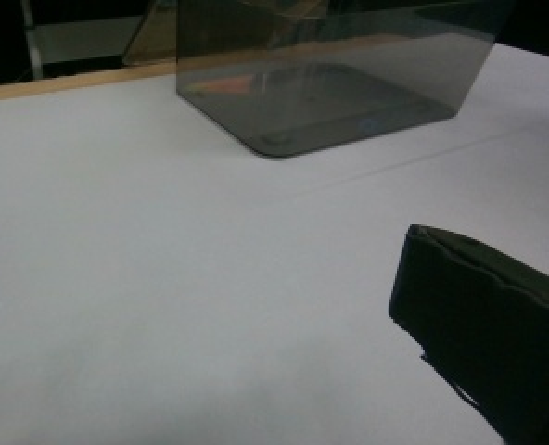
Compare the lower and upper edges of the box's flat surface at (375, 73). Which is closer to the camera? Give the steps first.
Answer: Normal (right, down, forward): [0.59, 0.57, -0.57]
Result: The upper edge
